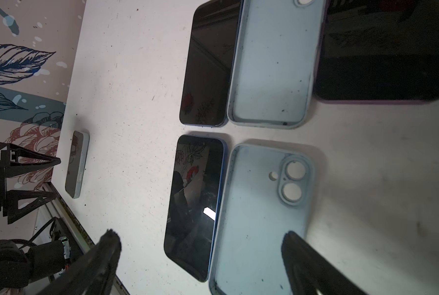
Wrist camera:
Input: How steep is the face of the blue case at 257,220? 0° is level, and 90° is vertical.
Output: 0°.
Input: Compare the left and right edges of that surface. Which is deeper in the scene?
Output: Left.
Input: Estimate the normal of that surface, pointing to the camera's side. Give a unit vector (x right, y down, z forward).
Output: x=-0.49, y=-0.10, z=-0.87
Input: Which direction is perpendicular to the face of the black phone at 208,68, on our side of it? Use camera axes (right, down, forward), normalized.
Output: x=-0.50, y=-0.08, z=-0.86
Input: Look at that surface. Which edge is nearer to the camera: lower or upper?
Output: Lower.
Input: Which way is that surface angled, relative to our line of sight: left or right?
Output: Left.
